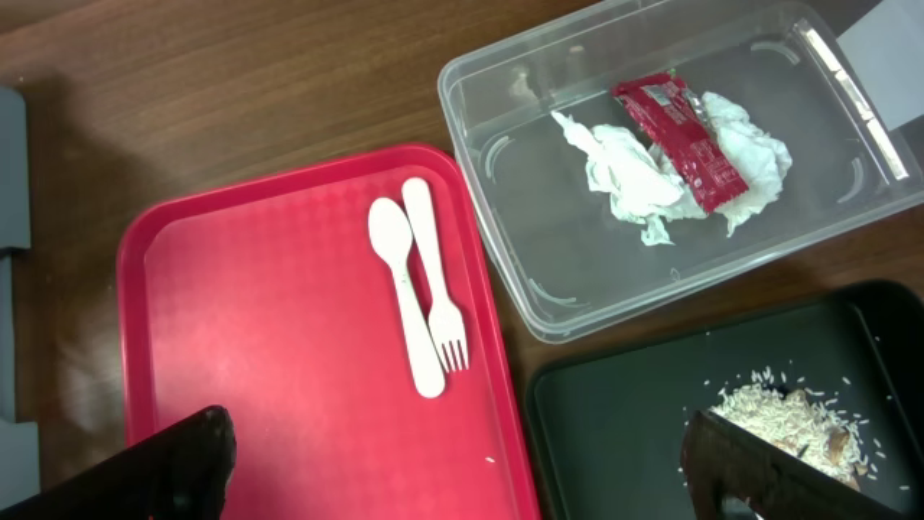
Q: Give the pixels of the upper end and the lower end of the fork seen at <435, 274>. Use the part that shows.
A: <412, 178> and <457, 370>
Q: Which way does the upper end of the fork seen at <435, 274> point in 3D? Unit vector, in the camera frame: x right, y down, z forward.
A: x=-0.24, y=-0.95, z=0.21
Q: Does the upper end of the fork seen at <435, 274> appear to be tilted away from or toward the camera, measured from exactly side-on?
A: away
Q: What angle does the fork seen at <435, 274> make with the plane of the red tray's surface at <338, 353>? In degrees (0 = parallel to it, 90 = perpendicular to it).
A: 0 deg
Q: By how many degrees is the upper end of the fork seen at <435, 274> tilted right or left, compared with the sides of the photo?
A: 13 deg left
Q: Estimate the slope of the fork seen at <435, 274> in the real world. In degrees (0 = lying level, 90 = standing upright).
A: 0 deg
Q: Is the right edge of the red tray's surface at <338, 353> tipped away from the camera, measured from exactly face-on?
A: no
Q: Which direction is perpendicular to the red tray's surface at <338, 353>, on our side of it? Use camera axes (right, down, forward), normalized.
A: x=-0.09, y=-0.19, z=-0.98
